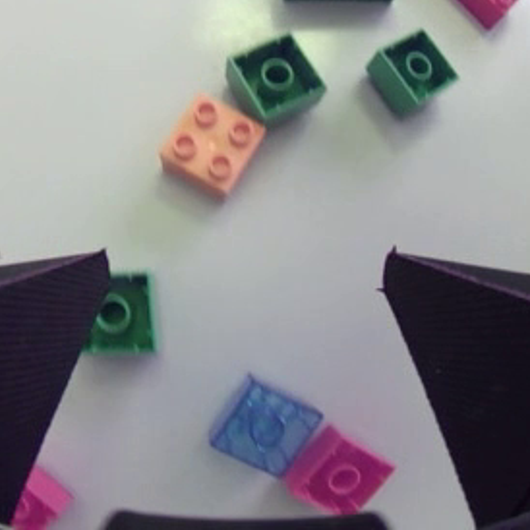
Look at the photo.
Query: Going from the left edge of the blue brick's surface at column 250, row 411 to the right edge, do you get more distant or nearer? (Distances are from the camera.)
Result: More distant.
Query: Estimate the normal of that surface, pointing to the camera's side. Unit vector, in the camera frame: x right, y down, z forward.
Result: [0.19, -0.09, -0.98]
